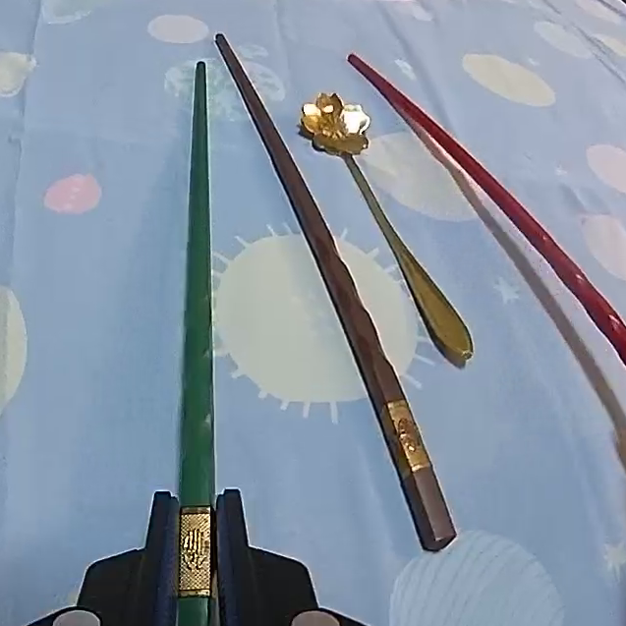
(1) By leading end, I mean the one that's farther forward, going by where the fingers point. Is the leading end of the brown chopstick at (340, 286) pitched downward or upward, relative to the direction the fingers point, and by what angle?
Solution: 42 deg up
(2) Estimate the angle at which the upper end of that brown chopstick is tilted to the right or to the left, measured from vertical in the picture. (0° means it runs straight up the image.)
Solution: 24 deg left
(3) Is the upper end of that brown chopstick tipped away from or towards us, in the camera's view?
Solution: away
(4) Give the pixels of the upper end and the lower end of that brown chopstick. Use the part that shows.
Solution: (216, 34) and (443, 548)
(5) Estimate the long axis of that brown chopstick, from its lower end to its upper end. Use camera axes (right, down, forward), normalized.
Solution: x=-0.31, y=-0.79, z=0.53
